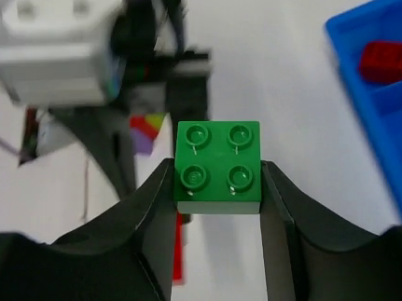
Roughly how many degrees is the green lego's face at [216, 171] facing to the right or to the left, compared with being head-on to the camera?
To the left by 1 degree.
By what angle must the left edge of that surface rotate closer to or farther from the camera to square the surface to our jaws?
0 degrees.
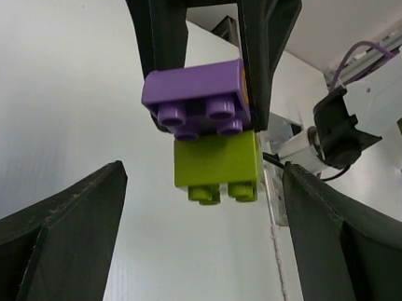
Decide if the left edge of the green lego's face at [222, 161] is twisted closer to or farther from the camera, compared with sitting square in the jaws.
Farther from the camera.
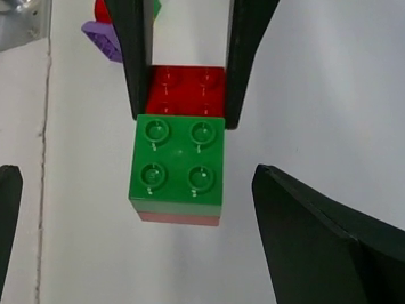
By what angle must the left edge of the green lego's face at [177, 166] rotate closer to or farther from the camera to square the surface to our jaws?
Turn it closer to the camera by 7 degrees.
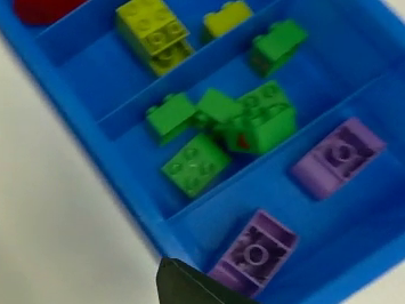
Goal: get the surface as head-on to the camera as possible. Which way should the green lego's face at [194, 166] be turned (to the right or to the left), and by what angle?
Turn it to the left by 13 degrees.
